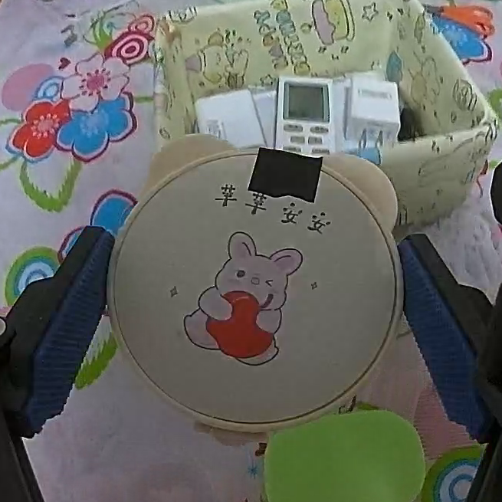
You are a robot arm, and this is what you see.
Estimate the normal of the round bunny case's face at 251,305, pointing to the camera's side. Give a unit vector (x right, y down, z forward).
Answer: [0.01, -0.24, -0.97]
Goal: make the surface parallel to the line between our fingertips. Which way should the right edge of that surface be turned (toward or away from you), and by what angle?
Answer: 0°
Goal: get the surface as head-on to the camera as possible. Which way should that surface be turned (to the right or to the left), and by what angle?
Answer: turn it 1° to the left
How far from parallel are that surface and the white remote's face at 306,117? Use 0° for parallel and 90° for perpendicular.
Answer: 10°
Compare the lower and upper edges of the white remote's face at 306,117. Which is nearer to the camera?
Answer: the lower edge
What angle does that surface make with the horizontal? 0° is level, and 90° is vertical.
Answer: 3°
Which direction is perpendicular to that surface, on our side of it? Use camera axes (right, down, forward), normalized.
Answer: [0.01, -0.41, -0.91]
